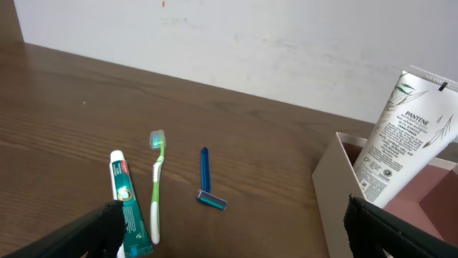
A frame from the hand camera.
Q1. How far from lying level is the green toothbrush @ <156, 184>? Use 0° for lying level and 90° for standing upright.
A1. 0°

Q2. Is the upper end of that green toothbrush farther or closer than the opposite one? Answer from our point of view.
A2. Farther

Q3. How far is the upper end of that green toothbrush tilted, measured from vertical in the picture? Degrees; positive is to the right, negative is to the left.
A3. 4

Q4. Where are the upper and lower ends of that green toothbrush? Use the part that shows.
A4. <160, 130> and <152, 244>

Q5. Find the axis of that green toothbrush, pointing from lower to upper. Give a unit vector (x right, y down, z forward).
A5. [-0.20, -0.57, 0.80]

